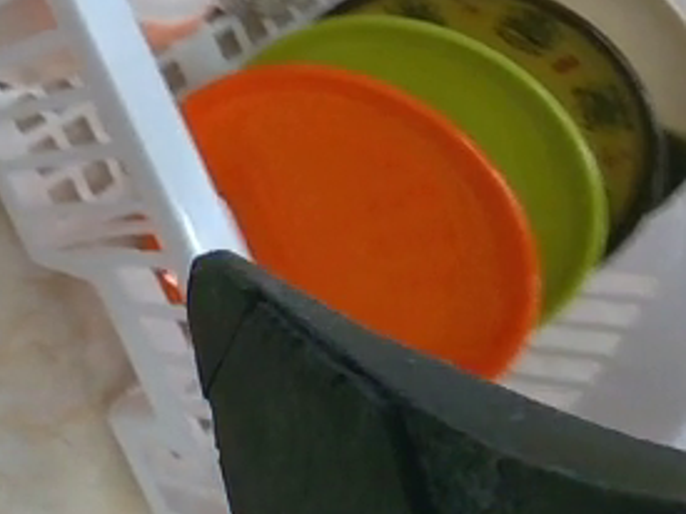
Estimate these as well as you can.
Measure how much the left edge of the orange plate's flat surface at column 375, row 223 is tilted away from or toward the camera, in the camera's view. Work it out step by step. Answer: Normal (right, down, forward): x=-0.39, y=0.45, z=-0.81
Result: 23° away.
